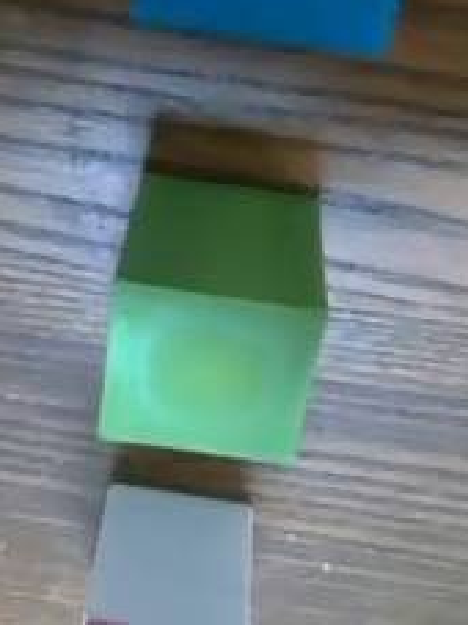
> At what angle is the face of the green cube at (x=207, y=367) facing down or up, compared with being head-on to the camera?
39 degrees down
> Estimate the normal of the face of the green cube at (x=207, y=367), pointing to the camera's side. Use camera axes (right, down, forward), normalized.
[-0.02, 0.59, -0.81]
